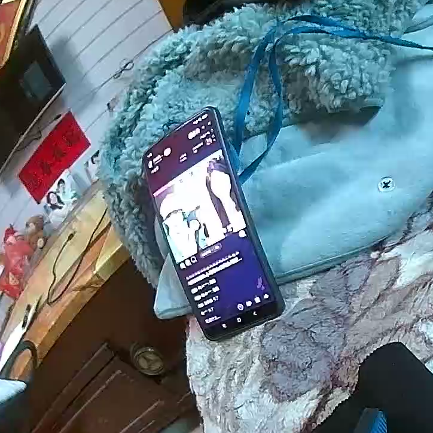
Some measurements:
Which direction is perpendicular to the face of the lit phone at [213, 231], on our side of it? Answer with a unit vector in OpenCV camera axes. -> (-0.52, 0.09, -0.85)
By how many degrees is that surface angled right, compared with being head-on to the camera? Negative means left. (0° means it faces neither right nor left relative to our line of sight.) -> -32
